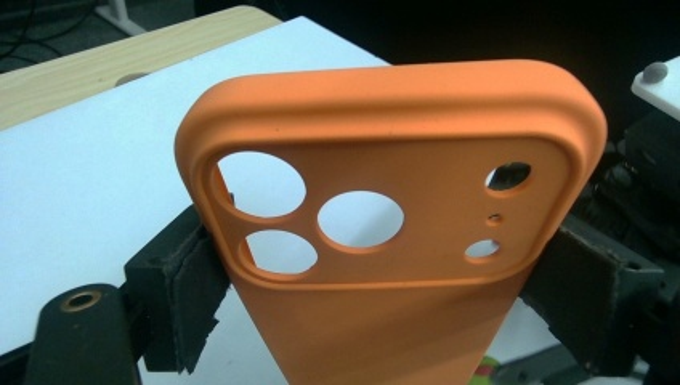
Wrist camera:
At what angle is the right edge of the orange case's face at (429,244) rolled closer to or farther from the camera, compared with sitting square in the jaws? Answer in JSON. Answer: {"direction": "closer", "degrees": 2}
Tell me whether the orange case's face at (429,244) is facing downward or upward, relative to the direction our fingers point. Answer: Down
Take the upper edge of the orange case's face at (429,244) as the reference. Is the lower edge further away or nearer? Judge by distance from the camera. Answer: Further away
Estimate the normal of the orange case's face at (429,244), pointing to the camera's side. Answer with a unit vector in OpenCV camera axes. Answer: [-0.04, 0.65, -0.76]
